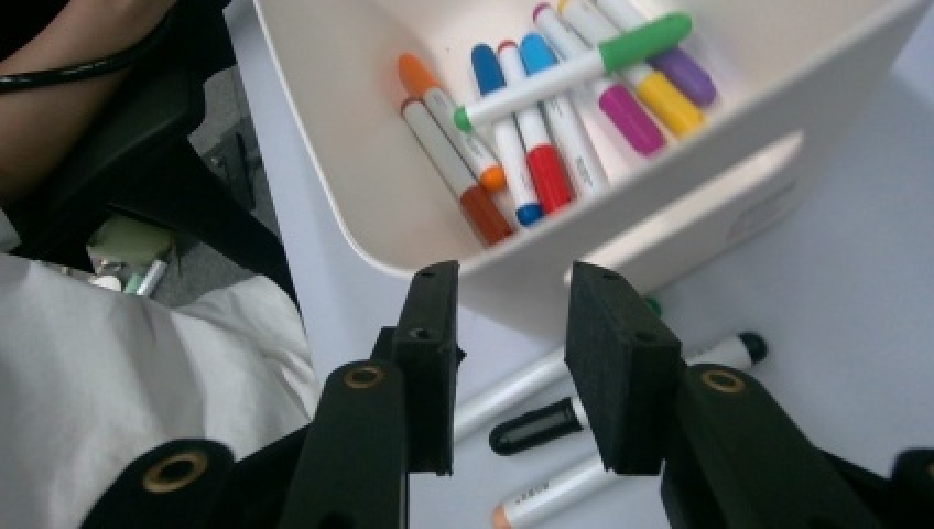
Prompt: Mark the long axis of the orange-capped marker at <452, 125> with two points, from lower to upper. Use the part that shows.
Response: <501, 189> and <400, 55>

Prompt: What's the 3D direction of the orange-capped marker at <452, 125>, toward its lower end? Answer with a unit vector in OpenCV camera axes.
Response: (0.48, 0.76, -0.43)

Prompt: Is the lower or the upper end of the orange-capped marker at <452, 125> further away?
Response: The upper end

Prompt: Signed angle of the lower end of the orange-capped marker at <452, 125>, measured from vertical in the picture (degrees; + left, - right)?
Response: -37

